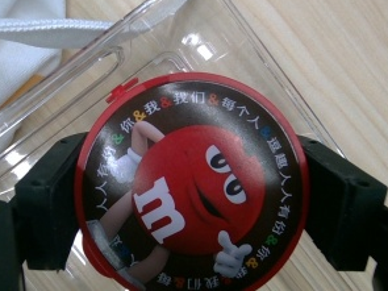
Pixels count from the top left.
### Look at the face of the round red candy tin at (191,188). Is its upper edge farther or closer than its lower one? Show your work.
Normal (right, down, forward): x=0.10, y=0.08, z=-0.99
Result: Closer.

